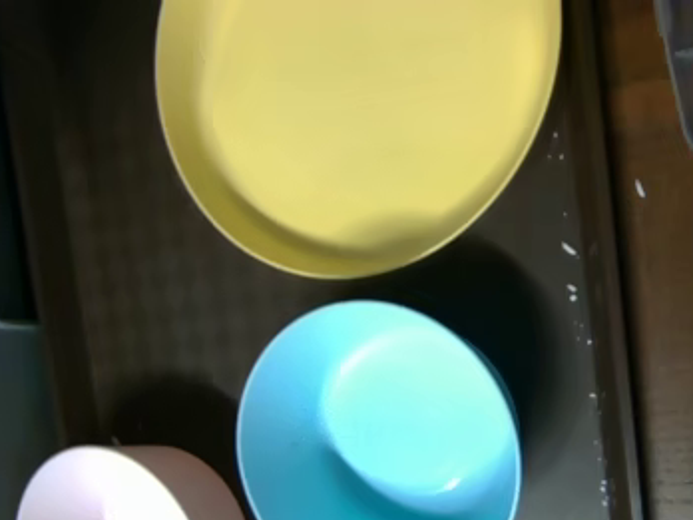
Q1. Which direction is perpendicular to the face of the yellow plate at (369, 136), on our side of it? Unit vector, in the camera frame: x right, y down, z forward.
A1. [-0.49, -0.01, -0.87]

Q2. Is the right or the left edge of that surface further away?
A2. The left edge.

